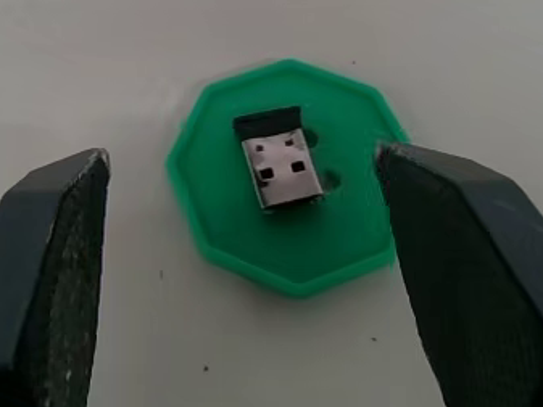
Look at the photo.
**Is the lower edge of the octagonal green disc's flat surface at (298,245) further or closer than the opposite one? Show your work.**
Normal (right, down, forward): x=0.02, y=-0.41, z=-0.91
Result: Closer

